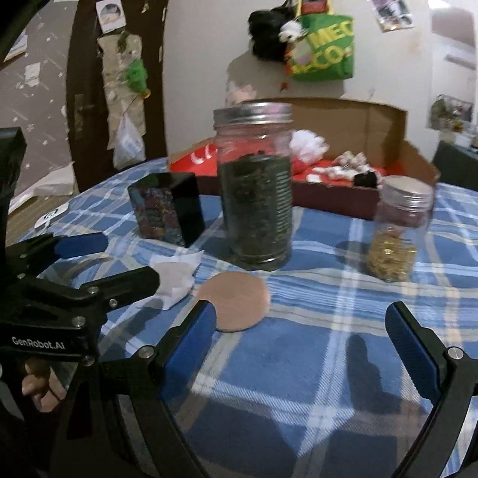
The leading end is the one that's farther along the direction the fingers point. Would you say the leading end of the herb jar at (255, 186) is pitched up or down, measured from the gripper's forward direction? down
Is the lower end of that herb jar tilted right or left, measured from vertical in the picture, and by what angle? 4 degrees right
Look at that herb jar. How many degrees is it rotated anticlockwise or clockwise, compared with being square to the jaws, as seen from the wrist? 0 degrees
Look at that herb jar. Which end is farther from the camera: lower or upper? lower
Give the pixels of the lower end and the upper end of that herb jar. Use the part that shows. (263, 271) and (252, 102)
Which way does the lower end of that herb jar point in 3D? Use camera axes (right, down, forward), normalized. [0.13, 0.86, 0.50]
